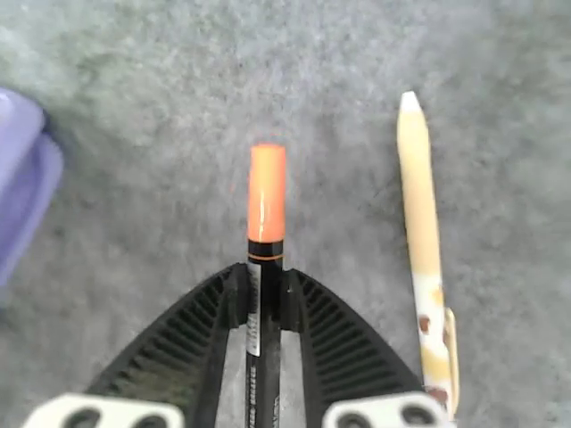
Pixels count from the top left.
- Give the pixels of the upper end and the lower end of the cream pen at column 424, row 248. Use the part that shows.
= column 406, row 91 and column 445, row 420
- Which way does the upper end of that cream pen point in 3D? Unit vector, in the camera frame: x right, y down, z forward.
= (-0.18, -0.97, -0.19)
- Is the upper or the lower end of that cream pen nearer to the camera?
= upper
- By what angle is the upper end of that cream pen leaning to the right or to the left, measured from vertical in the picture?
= 7 degrees left
